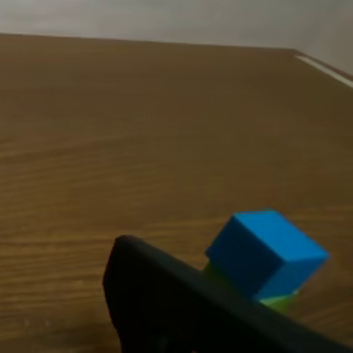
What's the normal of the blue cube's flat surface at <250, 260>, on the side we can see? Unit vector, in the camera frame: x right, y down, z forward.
x=-0.64, y=0.14, z=-0.75
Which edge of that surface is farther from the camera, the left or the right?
The left edge
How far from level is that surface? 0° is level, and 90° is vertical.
87°
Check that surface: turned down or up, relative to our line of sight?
Down
